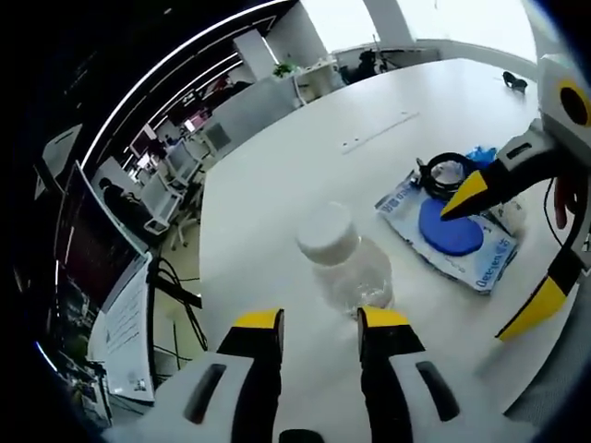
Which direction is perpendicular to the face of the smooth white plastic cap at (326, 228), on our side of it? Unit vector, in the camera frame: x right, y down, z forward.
(-0.40, -0.56, -0.72)
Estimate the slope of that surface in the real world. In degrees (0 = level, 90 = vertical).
5 deg.
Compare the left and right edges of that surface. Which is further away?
Left.
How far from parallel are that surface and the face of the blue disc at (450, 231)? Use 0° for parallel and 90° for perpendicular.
4 deg.
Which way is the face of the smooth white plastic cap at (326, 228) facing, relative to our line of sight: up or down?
Up.
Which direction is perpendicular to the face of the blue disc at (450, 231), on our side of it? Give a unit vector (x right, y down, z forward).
(-0.44, -0.60, -0.67)
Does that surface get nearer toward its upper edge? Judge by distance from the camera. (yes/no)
No.
